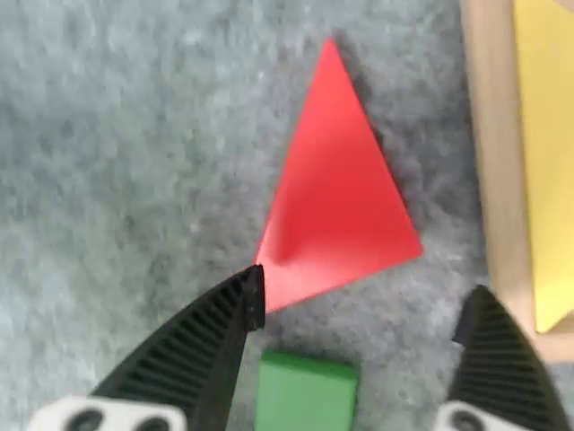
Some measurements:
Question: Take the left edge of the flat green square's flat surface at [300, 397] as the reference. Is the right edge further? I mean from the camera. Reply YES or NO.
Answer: NO

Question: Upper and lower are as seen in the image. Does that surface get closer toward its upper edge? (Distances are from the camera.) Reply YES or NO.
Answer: YES

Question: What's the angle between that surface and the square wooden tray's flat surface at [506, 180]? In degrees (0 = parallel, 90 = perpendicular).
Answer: 2 degrees.

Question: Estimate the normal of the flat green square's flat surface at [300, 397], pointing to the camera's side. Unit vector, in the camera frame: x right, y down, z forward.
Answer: [-0.27, 0.23, -0.93]

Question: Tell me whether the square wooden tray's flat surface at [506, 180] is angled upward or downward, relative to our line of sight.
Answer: Downward.

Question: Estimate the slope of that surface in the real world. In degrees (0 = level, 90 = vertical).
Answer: 1 degree.

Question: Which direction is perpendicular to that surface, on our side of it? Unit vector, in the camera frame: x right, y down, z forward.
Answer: [-0.25, 0.25, -0.94]

